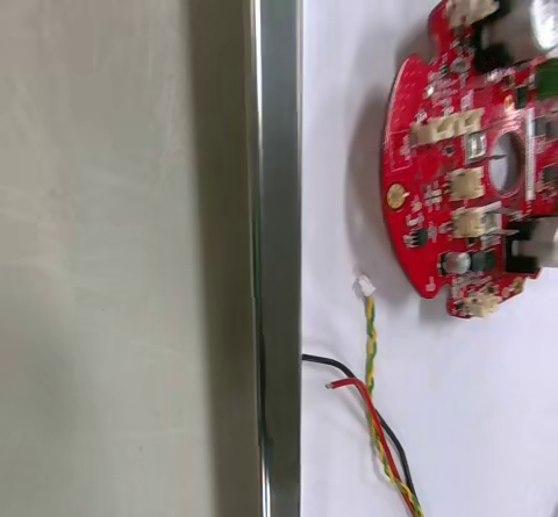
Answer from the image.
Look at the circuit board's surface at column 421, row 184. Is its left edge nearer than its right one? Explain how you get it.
Normal (right, down, forward): x=0.32, y=0.08, z=-0.94
Result: Yes

